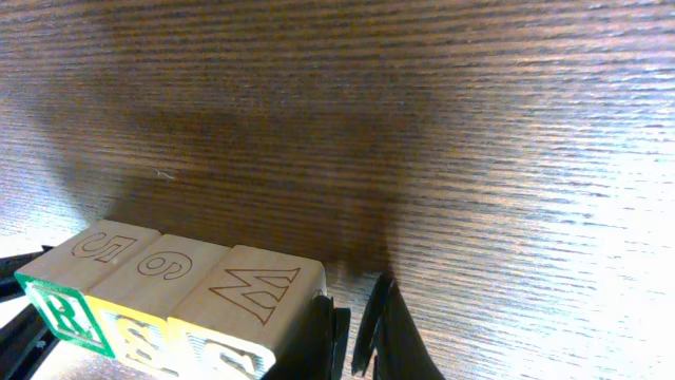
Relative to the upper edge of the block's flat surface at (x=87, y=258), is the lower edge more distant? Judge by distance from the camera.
No
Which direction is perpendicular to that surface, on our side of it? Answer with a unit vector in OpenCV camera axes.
(-0.07, -0.86, -0.51)
